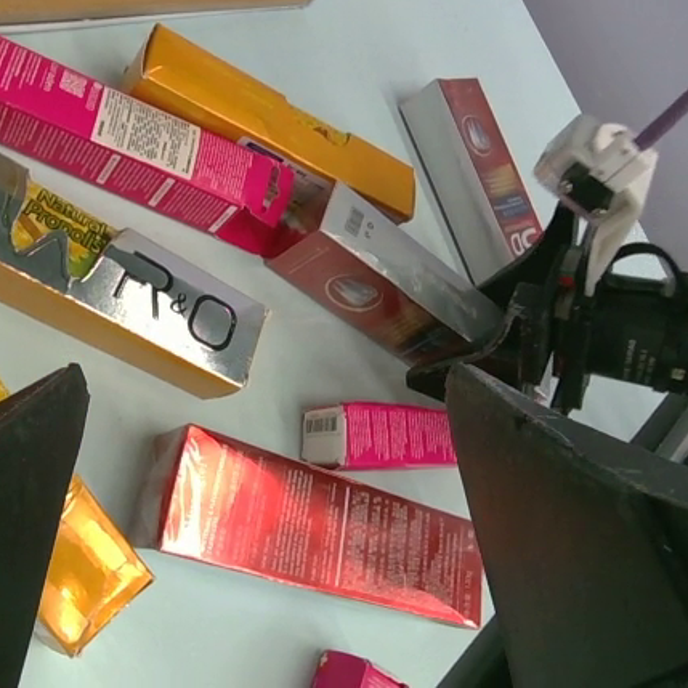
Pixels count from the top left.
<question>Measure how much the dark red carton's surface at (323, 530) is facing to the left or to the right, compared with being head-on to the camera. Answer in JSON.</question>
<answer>{"direction": "right", "degrees": 36}</answer>
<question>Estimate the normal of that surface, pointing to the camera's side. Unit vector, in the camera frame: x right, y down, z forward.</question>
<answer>(0.62, -0.25, -0.75)</answer>
